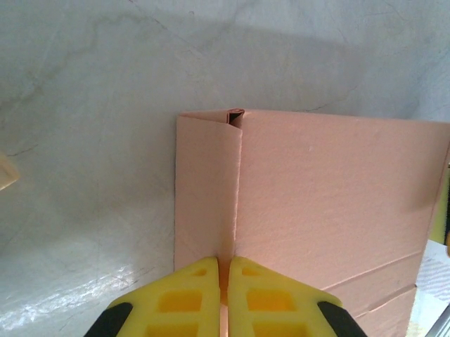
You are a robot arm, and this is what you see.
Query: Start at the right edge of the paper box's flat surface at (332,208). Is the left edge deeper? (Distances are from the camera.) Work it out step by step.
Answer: Normal (right, down, forward): (0.54, 0.23, -0.81)
Result: nope
